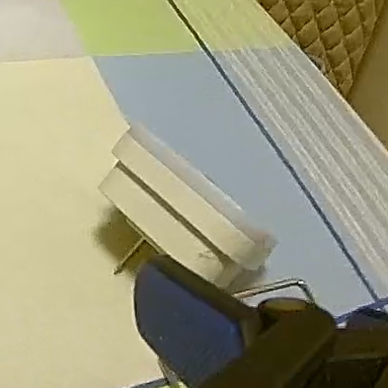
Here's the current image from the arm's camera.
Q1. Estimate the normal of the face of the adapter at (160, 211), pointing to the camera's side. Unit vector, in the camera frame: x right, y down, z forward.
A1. (-0.43, 0.12, -0.89)

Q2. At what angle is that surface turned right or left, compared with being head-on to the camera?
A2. Left by 28°.

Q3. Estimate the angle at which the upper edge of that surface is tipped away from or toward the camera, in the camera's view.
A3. Toward the camera by 9°.

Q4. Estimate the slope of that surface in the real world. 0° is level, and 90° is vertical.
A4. 70°.

